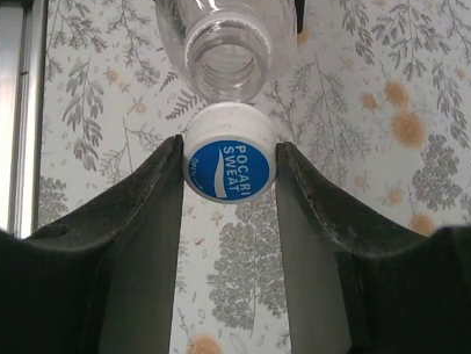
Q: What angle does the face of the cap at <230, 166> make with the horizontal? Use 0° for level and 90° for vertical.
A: 47 degrees
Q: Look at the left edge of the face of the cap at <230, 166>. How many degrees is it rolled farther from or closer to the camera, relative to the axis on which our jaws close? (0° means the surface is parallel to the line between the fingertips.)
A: 1 degree closer
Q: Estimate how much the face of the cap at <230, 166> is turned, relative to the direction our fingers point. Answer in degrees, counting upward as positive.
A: 25
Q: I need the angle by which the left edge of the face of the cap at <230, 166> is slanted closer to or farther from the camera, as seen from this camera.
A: 1 degree closer
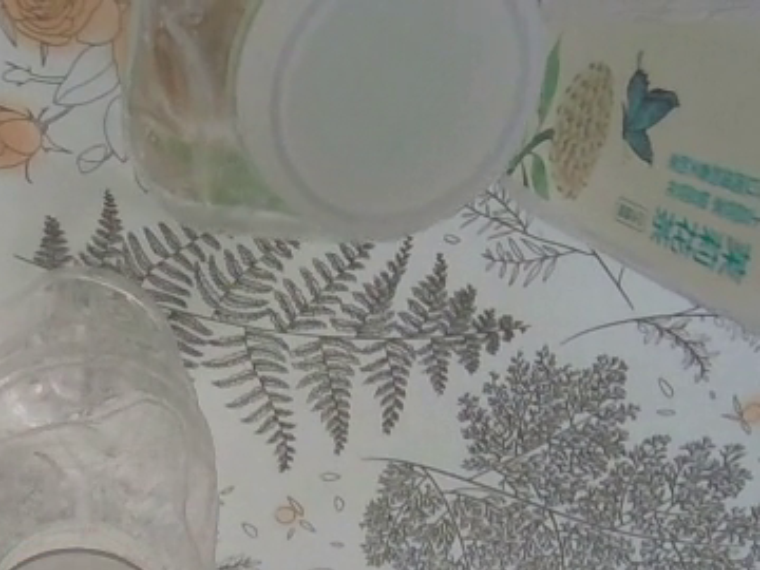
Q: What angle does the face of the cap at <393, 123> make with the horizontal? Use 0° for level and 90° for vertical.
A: 1 degree
